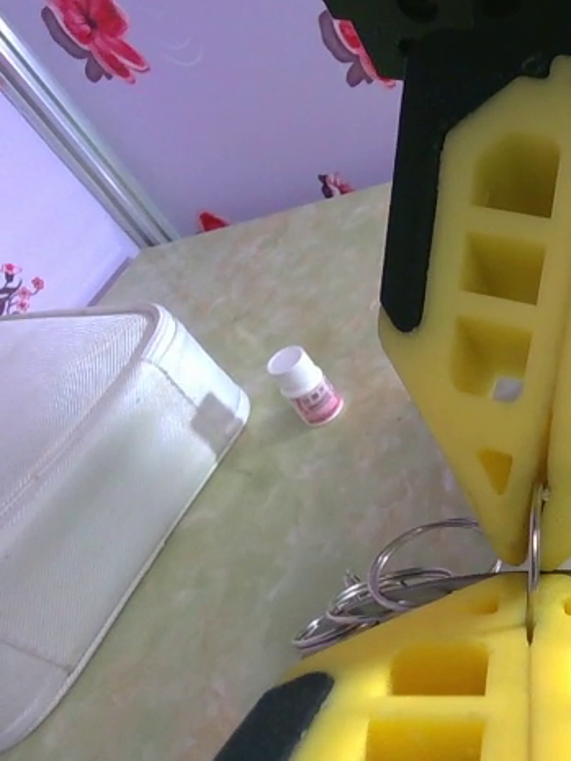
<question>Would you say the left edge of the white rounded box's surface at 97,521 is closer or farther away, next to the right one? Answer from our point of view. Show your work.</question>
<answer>Normal (right, down, forward): (0.73, 0.00, -0.69)
Result: closer</answer>
